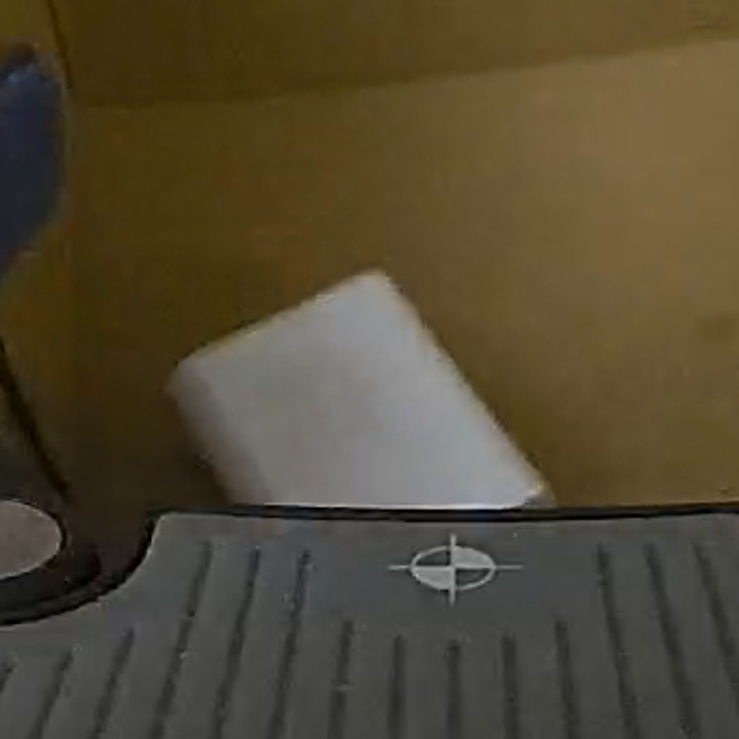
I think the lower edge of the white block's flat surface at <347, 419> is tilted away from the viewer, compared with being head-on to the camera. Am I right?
No.
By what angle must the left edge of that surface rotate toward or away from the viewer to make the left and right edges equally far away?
Turn it toward the viewer by 3°.
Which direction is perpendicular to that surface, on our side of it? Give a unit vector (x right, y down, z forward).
x=-0.04, y=-0.46, z=-0.88
